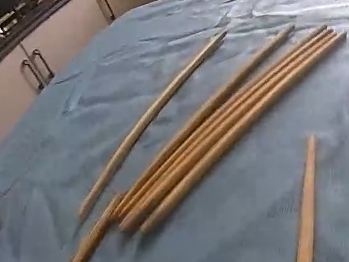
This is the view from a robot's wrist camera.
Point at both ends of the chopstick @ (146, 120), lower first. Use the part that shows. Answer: (78, 217) and (225, 31)
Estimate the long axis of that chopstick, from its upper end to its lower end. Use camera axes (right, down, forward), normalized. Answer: x=-0.49, y=0.68, z=-0.54
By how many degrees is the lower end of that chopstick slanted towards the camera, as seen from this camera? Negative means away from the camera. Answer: 35
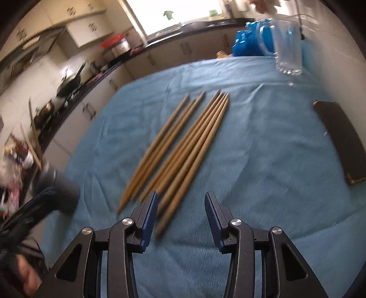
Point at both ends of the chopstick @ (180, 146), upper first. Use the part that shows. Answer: (220, 91) and (140, 202)
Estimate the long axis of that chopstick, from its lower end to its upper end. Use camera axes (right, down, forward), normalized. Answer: x=0.54, y=-0.76, z=0.37
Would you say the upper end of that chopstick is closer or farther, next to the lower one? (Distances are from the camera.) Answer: Farther
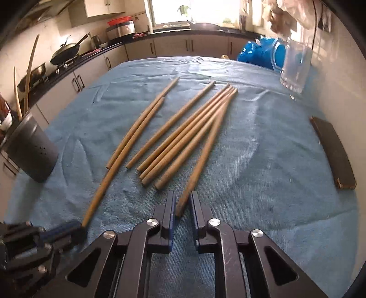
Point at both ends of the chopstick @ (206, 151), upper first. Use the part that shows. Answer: (232, 86) and (175, 215)
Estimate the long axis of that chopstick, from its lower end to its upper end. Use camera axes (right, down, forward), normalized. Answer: x=0.42, y=-0.72, z=0.55
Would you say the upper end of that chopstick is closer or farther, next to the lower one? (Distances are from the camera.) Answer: Farther
